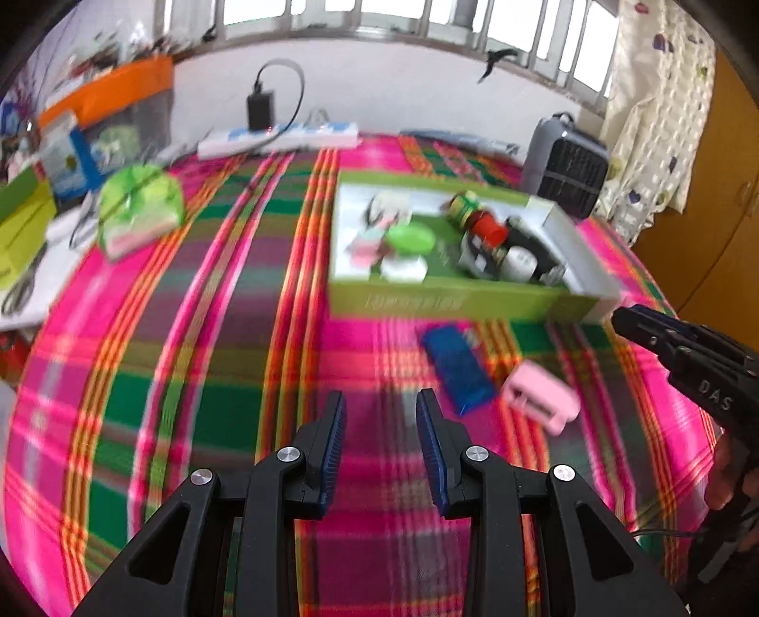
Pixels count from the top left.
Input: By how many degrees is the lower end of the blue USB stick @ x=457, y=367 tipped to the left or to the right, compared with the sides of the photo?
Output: right by 28 degrees
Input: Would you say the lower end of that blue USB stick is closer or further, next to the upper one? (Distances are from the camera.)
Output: closer
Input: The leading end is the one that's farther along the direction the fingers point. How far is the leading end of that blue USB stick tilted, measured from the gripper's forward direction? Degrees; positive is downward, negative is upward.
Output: -41
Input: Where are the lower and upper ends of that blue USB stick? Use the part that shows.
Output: x=478, y=408 and x=435, y=326
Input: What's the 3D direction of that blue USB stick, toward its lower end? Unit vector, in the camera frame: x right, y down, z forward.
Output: x=0.34, y=0.76, z=-0.56
